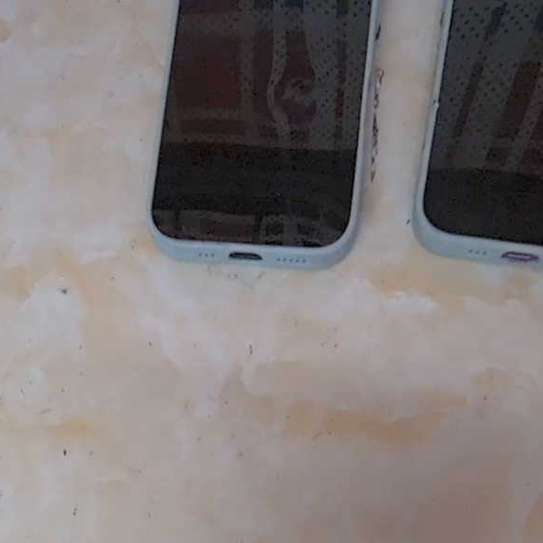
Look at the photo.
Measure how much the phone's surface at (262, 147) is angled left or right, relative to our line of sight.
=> Left by 4 degrees
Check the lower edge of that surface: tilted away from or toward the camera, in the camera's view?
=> Toward
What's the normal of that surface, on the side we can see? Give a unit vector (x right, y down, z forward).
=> (-0.04, -0.49, -0.87)
